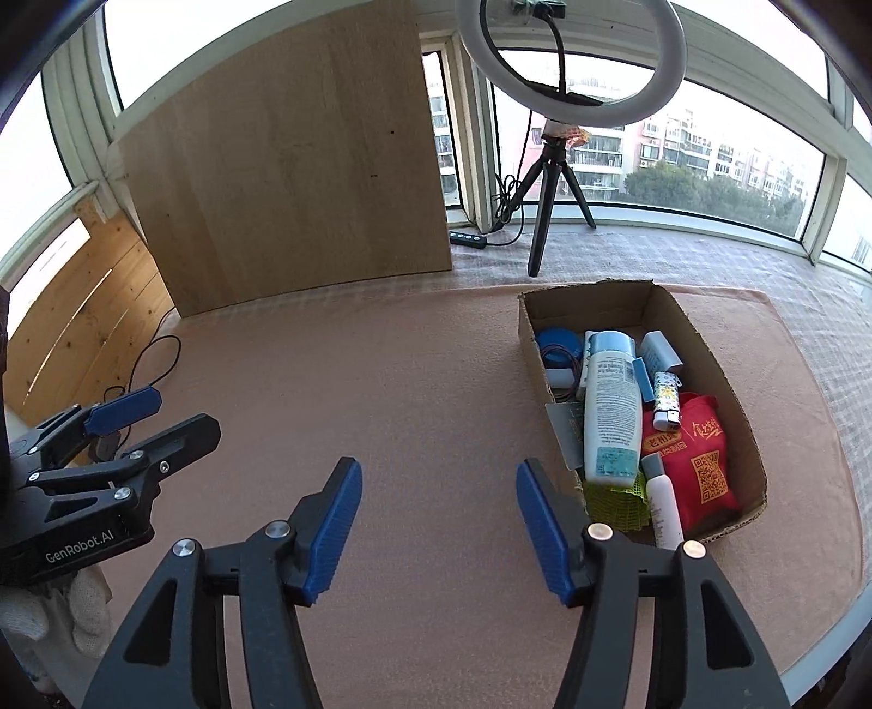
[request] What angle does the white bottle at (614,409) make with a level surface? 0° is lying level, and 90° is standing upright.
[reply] 2°
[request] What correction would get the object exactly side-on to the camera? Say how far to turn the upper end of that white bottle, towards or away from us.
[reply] Turn it 37° towards us
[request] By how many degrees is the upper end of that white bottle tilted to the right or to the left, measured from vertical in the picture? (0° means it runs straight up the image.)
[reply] 1° left
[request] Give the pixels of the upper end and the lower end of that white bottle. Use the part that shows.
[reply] (609,330) and (612,487)
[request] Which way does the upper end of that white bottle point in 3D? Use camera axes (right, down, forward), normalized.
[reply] (0.29, -0.72, 0.63)
